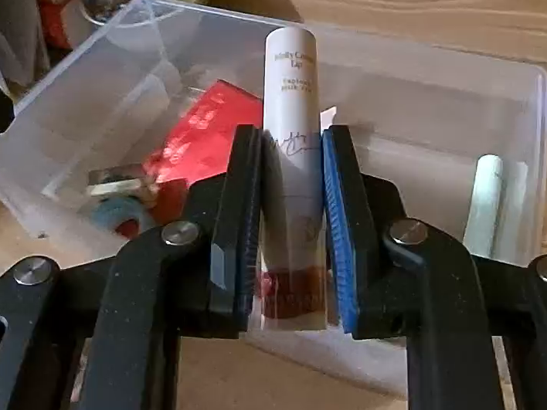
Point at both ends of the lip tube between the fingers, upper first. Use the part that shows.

column 294, row 27 and column 292, row 329

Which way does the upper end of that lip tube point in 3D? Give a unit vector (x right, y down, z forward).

[0.03, -0.96, 0.27]

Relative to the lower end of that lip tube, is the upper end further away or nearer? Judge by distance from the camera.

Further away.

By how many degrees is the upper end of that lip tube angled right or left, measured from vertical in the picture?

0°.

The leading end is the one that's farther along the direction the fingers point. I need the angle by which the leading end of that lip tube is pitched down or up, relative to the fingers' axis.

38° up.

